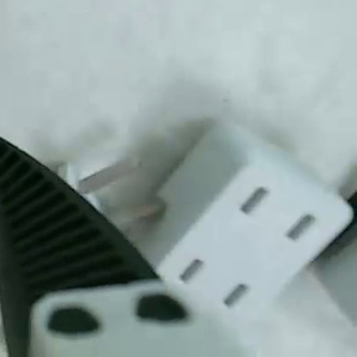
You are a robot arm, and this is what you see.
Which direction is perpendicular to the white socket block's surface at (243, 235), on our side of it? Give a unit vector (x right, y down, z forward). (0.29, 0.55, -0.79)
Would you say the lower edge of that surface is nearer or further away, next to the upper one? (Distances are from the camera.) Further away
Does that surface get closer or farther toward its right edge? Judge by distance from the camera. Farther
